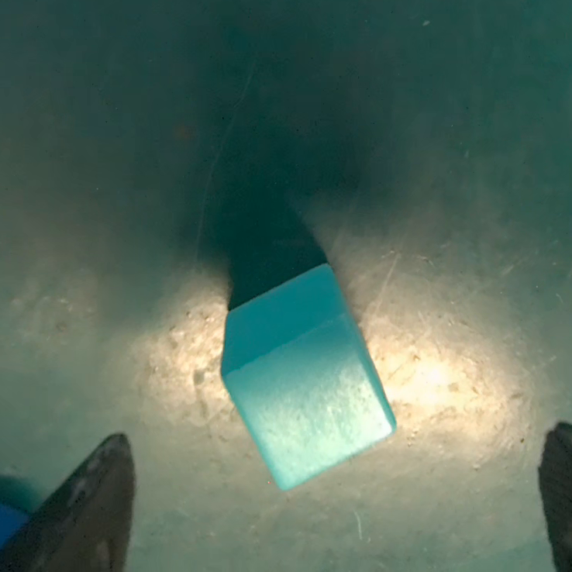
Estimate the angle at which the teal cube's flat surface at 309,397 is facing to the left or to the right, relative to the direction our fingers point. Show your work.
Normal (right, down, forward): [0.04, 0.32, -0.95]
Fingers: [0.06, -0.64, 0.77]
Result: to the right by 7 degrees
